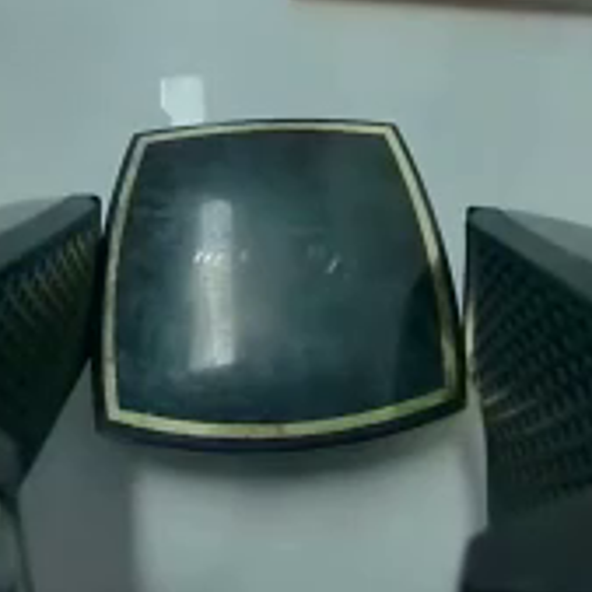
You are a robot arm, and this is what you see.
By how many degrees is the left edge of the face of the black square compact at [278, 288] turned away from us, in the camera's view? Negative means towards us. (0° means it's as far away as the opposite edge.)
-1
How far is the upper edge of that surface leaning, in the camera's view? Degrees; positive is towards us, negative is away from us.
-20
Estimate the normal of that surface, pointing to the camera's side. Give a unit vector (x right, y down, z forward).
[0.04, -0.33, -0.94]
